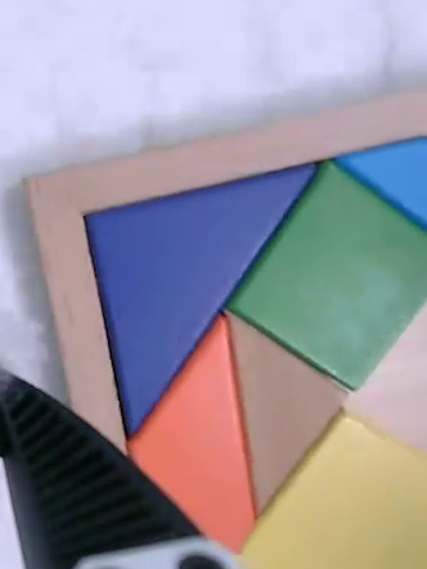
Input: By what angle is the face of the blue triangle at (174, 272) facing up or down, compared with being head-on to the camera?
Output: 12 deg down
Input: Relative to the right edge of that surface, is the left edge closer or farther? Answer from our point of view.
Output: Closer
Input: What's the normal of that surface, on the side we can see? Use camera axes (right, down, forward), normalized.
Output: (0.35, 0.21, -0.91)
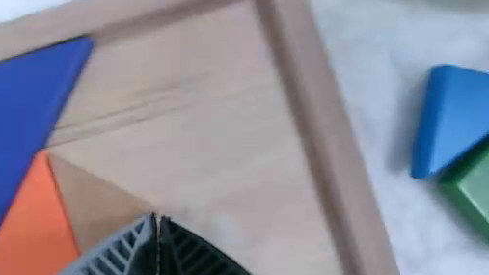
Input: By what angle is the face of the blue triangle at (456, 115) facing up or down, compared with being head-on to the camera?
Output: 2 deg down
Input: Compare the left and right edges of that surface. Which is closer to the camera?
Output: Left
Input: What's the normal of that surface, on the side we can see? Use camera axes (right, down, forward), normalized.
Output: (0.25, 0.06, -0.97)
